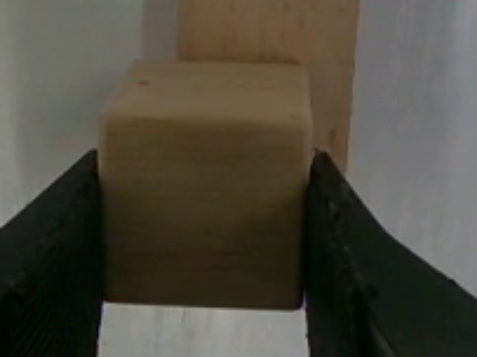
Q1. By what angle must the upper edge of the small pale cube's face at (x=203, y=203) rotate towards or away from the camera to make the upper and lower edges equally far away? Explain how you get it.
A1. Normal (right, down, forward): x=-0.05, y=0.37, z=-0.93
Result: Turn it away from the camera by 23 degrees

